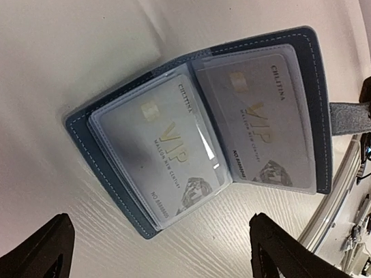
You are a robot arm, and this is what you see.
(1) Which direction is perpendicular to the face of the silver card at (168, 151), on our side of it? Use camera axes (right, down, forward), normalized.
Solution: [0.55, 0.18, -0.82]
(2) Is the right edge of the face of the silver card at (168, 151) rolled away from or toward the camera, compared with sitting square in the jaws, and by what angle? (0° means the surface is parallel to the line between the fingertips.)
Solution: Away from the camera by 28 deg.
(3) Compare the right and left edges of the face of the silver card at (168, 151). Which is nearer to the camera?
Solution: The left edge.
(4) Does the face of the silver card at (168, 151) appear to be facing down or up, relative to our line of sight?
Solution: Down.
